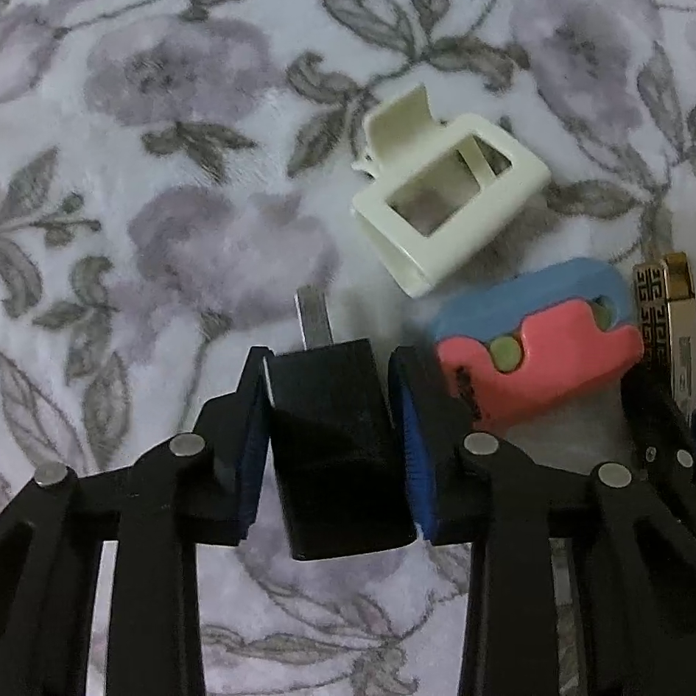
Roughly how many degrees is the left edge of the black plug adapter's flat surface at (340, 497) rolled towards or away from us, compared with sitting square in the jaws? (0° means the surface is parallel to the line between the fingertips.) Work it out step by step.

Normal (right, down, forward): x=0.02, y=0.00, z=-1.00
Line between the fingertips: x=1.00, y=0.00, z=0.06
Result: 2 deg away.

